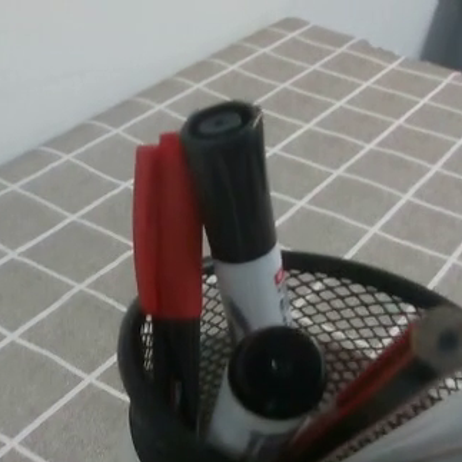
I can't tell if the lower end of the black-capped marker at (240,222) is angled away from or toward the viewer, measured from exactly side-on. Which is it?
away
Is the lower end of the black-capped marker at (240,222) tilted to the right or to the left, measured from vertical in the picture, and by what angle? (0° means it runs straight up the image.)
11° right
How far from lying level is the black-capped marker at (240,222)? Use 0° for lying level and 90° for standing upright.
68°
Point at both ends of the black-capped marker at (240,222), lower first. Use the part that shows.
(263,336) and (218,104)
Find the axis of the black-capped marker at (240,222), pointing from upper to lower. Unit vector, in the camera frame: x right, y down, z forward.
(0.19, 0.86, 0.47)
